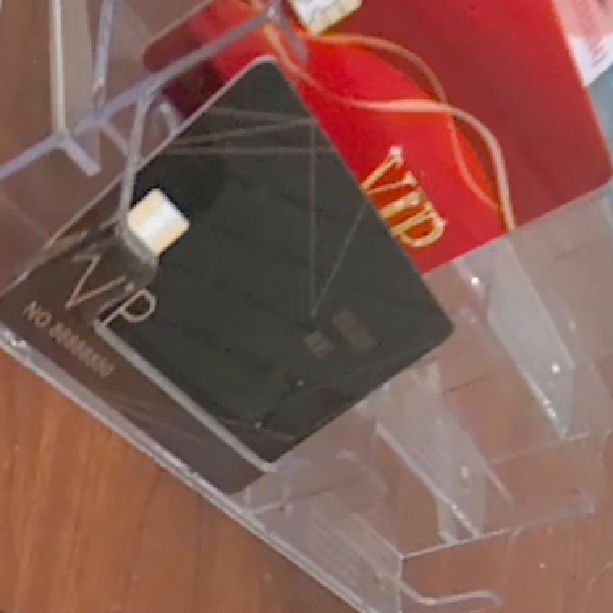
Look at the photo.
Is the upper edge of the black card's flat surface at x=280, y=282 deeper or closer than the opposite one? Closer.
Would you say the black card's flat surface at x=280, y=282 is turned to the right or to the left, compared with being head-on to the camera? To the right.
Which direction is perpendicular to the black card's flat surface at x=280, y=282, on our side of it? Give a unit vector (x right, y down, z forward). x=0.41, y=0.68, z=-0.61
